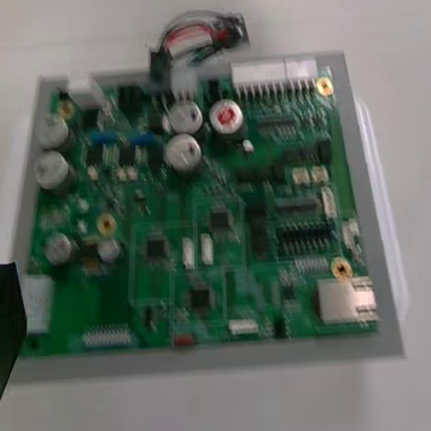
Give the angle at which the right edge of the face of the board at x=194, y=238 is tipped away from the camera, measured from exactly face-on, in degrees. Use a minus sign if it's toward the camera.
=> -10
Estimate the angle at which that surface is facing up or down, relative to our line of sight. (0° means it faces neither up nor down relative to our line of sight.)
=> 8° up
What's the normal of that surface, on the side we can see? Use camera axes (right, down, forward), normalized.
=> [-0.13, -0.17, -0.98]
